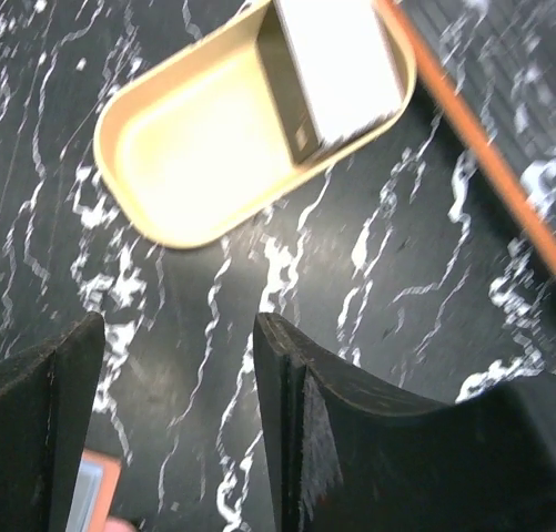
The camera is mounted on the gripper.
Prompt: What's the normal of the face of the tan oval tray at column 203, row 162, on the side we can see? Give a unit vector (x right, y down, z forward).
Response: (0.18, 0.04, -0.98)

